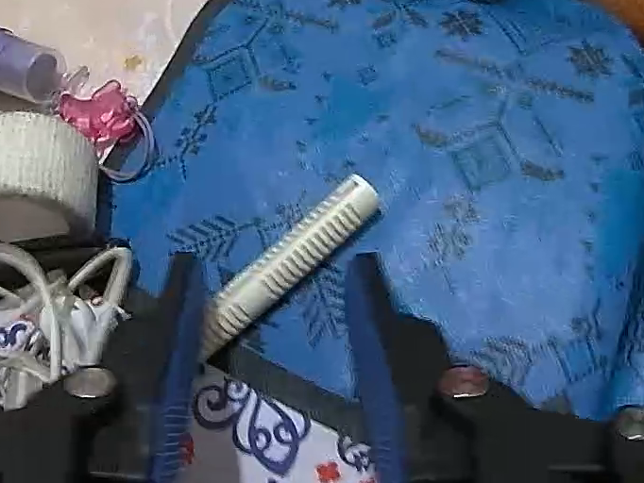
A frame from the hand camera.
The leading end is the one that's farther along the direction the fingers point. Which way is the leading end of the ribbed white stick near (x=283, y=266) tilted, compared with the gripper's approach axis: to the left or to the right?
right

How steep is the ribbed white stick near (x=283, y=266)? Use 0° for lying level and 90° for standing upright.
1 deg

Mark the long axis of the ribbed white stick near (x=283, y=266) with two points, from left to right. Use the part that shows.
(x=194, y=344) and (x=371, y=186)

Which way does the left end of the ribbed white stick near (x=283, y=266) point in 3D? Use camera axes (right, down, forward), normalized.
x=-0.73, y=0.67, z=-0.08

